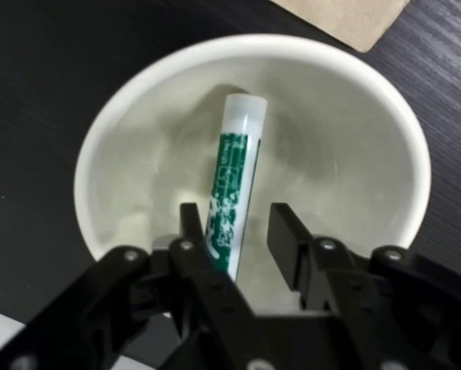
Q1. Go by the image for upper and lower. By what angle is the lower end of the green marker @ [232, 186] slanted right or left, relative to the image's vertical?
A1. 9° left

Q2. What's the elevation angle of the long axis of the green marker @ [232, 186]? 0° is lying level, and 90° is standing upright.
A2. 24°

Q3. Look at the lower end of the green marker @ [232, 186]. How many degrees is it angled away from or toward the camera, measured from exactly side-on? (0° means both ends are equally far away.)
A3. 6° away

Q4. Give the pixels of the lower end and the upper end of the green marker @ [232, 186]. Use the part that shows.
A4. [218, 277] and [247, 94]

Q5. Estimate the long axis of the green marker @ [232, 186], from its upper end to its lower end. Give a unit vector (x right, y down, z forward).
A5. (-0.15, 0.98, 0.10)

